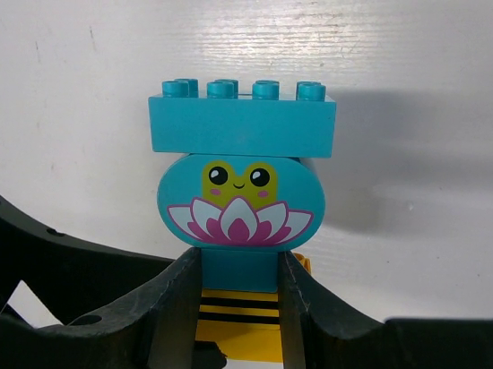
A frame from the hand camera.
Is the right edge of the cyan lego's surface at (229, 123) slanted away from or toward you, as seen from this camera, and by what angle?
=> Toward me by 8°.
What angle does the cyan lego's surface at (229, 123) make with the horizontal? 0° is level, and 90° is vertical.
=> 20°.
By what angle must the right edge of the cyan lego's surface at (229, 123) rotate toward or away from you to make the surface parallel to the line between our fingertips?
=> Turn it away from me by 3°.
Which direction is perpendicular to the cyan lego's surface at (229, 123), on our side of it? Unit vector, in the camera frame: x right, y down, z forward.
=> x=-0.09, y=0.28, z=-0.96
